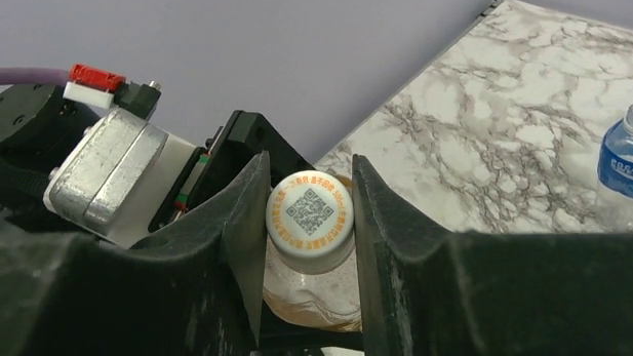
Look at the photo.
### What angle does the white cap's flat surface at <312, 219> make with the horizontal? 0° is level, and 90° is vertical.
25 degrees.

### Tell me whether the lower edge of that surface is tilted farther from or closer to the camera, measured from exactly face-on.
Closer.

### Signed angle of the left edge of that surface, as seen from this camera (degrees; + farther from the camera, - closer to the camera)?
5

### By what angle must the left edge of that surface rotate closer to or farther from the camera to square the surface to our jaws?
Turn it closer to the camera by 1 degree.

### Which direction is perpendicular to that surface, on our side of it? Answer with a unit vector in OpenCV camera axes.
x=-0.07, y=-0.40, z=-0.92

